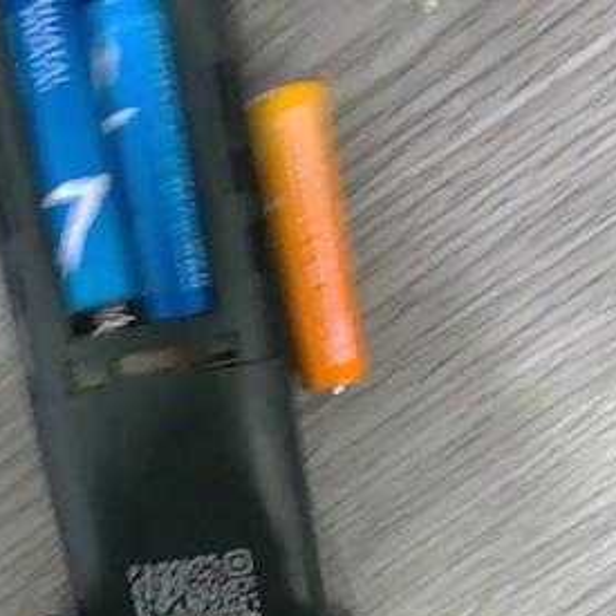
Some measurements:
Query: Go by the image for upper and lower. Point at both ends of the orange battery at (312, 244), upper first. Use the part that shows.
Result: (286, 83) and (335, 391)
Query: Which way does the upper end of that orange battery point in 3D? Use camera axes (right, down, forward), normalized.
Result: (-0.18, -0.98, -0.11)
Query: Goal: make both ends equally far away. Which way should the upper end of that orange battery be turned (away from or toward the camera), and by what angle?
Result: Turn it 3° away from the camera.
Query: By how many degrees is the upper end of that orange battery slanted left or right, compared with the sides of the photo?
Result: 9° left.
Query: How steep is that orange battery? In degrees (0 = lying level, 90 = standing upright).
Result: 5°.
